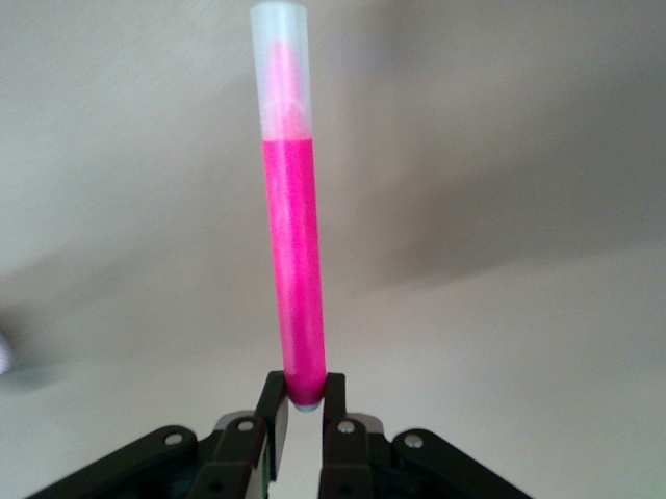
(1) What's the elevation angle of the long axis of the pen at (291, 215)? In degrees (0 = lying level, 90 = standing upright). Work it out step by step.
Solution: Ends: upper (275, 1); lower (307, 410)
Axis, lower to upper (right, down, forward): [-0.04, -0.94, -0.33]
Up: [-0.11, 0.52, -0.85]
Result: 12°
